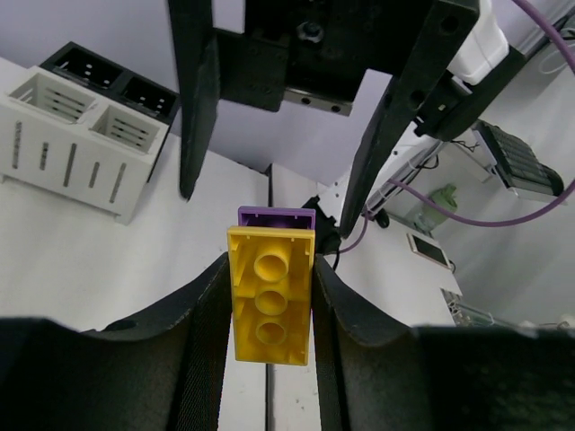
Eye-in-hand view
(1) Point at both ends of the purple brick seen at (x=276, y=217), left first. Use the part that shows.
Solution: (x=238, y=216) and (x=315, y=219)
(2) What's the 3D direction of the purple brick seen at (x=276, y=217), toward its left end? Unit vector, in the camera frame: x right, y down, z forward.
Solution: [-1.00, -0.04, 0.07]
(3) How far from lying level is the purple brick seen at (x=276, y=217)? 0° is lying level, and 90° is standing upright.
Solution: 32°
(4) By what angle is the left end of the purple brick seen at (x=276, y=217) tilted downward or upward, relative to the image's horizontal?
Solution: up by 2°
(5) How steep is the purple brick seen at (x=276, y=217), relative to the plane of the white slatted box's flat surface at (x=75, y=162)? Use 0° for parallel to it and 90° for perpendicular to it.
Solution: 8°
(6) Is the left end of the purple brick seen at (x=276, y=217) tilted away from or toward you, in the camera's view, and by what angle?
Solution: away by 6°
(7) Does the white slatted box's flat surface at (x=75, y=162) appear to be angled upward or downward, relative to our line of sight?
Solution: down
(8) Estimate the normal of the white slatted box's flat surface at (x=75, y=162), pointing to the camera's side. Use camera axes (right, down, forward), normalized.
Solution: [0.05, 0.67, -0.74]
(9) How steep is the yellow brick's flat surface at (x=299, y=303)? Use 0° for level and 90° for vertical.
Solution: 72°
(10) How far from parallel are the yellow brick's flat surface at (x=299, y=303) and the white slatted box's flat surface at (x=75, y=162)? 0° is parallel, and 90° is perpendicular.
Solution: 25°
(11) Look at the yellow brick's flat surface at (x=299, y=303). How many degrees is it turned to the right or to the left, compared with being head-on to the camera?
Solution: left by 2°
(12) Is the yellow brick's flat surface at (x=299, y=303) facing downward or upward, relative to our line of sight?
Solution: down
